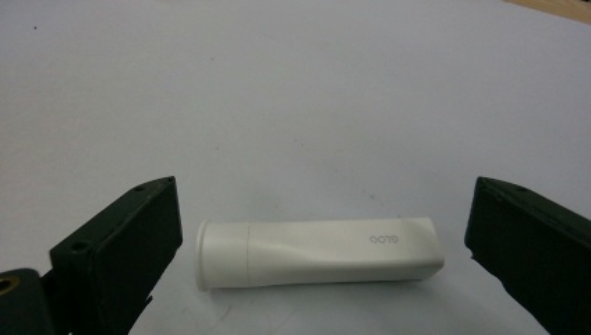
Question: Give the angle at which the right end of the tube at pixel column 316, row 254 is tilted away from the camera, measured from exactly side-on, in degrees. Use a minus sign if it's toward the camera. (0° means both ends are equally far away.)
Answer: 4

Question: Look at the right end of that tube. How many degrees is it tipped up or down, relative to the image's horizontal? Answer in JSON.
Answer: {"direction": "up", "degrees": 2}

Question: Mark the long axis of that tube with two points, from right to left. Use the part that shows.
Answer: column 442, row 248 and column 196, row 258

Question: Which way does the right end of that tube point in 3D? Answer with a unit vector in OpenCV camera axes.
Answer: x=1.00, y=-0.04, z=0.01

